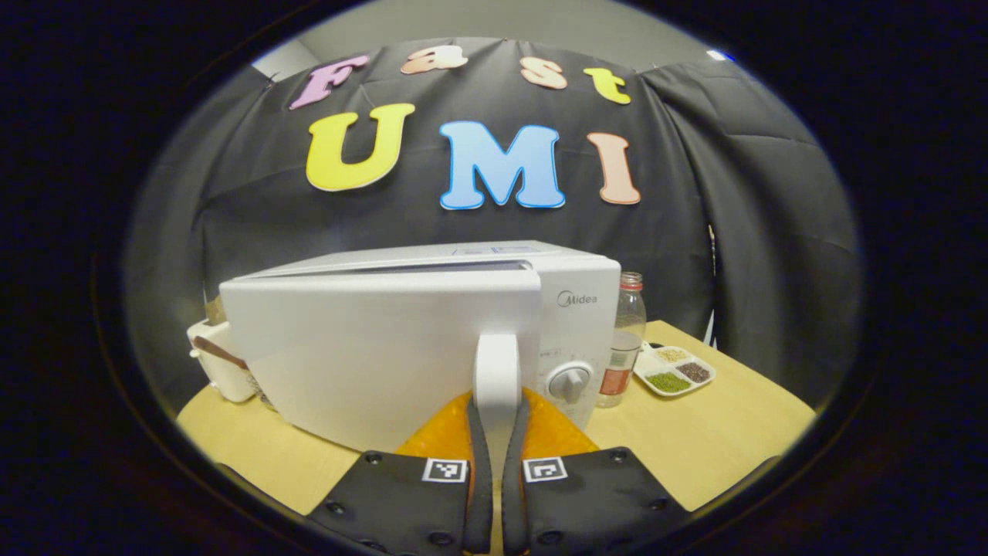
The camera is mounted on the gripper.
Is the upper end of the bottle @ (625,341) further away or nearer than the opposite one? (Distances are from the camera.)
nearer
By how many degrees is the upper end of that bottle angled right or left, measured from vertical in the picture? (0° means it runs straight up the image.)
right by 11 degrees
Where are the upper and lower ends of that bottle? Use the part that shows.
(634,272) and (607,408)
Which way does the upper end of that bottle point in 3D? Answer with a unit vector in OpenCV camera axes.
[-0.02, -0.99, -0.15]
